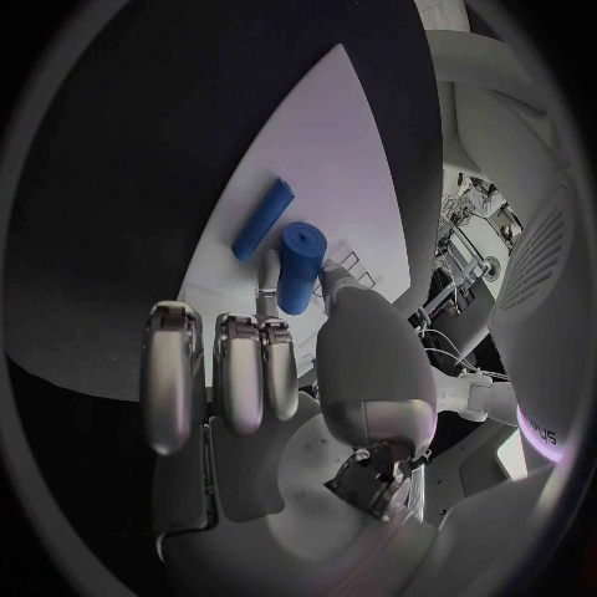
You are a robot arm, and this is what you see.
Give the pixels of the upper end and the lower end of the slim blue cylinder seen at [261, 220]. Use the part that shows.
[287, 185] and [237, 257]
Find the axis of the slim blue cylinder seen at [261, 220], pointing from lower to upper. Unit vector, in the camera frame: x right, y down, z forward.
(0.70, -0.60, -0.38)
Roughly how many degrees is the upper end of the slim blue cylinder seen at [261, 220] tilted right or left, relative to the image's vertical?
Right by 35 degrees
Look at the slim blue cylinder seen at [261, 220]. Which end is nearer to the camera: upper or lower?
The upper end
